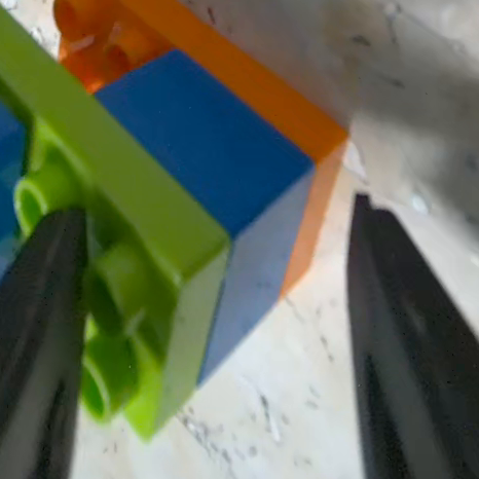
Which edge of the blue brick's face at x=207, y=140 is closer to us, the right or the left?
left

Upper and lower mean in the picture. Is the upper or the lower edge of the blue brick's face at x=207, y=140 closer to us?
lower

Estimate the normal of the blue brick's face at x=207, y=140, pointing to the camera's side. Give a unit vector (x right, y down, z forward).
[0.21, -0.58, -0.79]

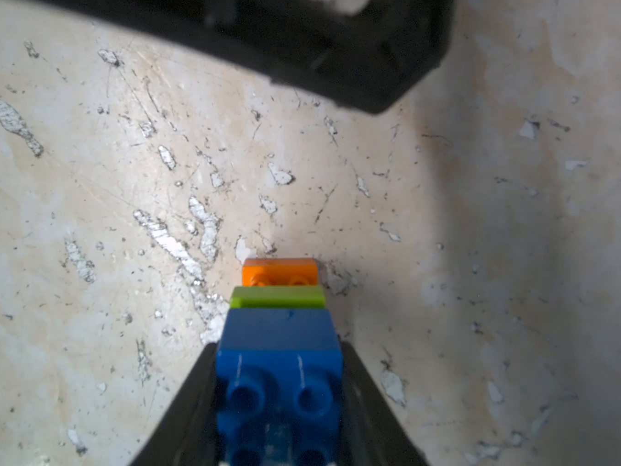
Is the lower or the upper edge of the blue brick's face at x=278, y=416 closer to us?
upper

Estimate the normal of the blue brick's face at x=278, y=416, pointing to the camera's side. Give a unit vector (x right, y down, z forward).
[0.18, 0.09, -0.98]

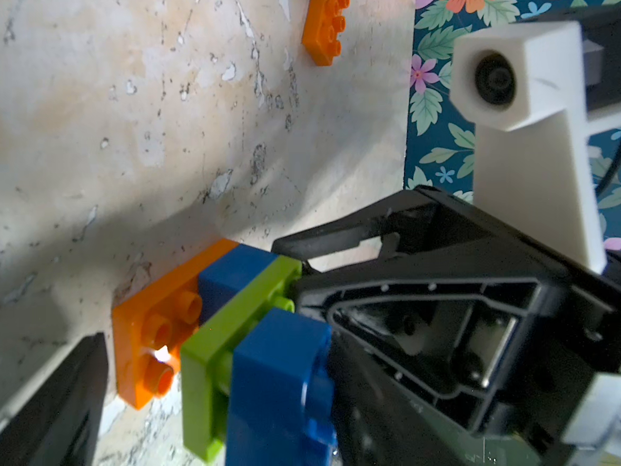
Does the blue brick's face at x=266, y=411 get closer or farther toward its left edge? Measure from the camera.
farther

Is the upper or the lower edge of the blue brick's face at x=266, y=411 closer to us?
upper

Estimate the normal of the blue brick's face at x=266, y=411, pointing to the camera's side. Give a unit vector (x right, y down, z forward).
[-0.20, 0.33, -0.92]

